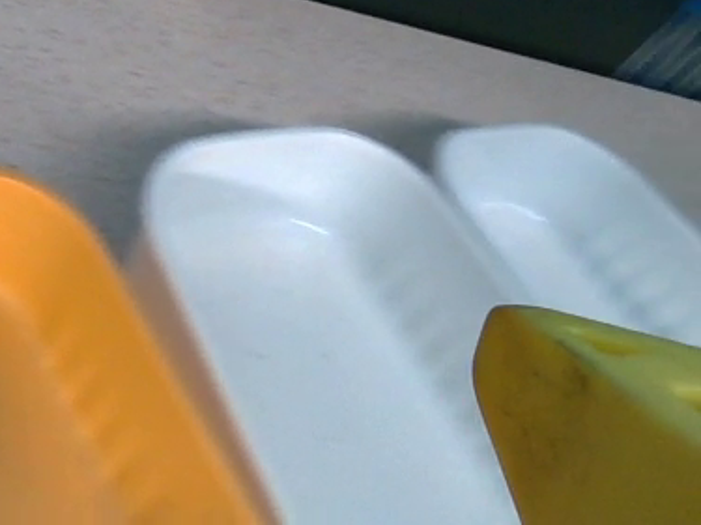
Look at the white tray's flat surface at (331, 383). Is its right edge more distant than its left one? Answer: yes
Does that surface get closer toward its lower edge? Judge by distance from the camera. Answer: yes
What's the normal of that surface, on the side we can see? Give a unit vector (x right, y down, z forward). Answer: [0.52, -0.53, -0.68]
